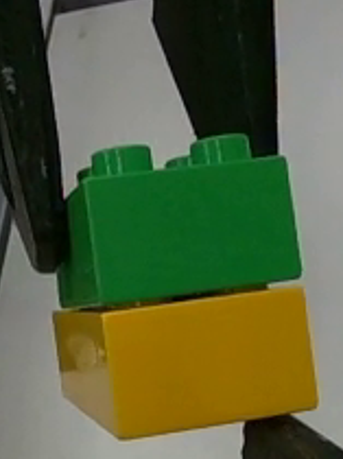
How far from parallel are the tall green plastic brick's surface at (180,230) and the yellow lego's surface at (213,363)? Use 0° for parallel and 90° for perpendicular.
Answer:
4°
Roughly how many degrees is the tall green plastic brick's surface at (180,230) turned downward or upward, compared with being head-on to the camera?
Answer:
7° upward
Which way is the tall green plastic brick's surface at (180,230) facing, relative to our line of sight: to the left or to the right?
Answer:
to the right
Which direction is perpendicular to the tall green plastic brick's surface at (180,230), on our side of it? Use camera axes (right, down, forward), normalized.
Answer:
[0.24, -0.12, -0.96]
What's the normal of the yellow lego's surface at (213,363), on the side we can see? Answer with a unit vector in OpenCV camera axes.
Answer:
[0.24, -0.04, -0.97]
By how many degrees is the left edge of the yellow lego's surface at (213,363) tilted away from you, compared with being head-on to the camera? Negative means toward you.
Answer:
-17
